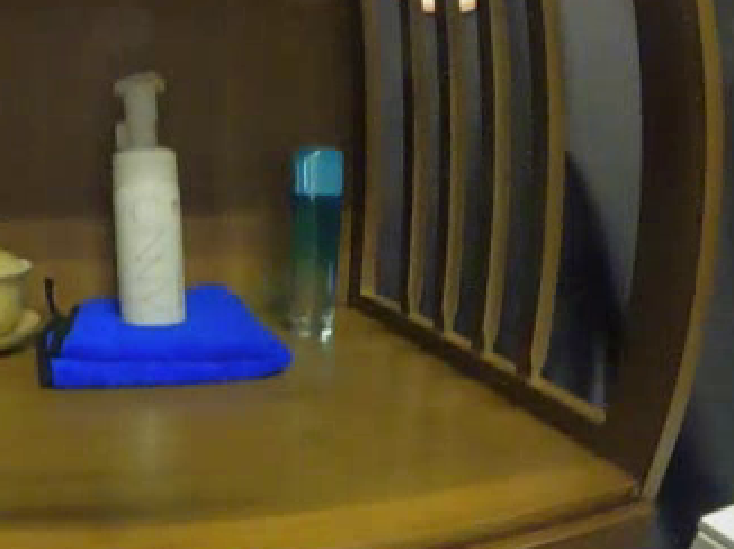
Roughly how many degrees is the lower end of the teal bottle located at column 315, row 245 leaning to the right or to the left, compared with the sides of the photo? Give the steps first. Ends: lower column 309, row 342; upper column 317, row 149
Result: Left by 2 deg.
